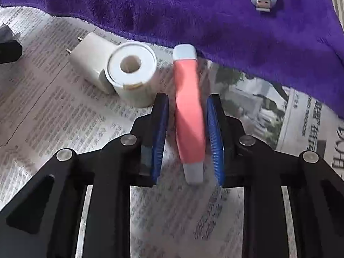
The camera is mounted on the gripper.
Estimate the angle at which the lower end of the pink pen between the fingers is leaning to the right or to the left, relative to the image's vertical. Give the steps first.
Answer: Ends: lower (194, 184); upper (183, 44)
Result: to the right by 5 deg
